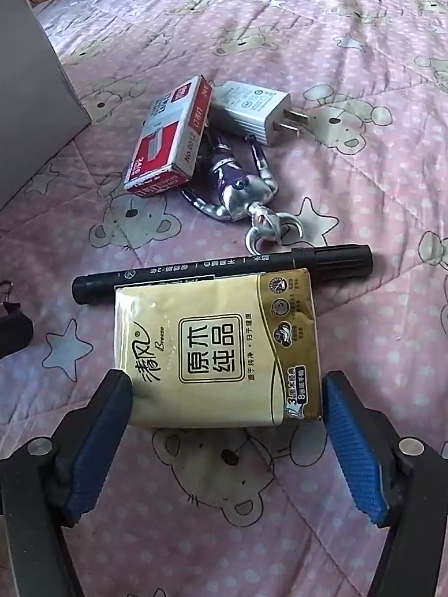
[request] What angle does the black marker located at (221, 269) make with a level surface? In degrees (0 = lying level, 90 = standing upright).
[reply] 1°
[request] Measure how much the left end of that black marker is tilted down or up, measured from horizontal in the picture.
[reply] 6° down
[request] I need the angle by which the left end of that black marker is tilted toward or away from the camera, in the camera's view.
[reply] 9° away
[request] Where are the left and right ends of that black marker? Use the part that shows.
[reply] (71, 285) and (372, 254)
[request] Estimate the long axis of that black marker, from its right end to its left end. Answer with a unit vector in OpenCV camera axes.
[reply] x=-0.99, y=0.09, z=0.14
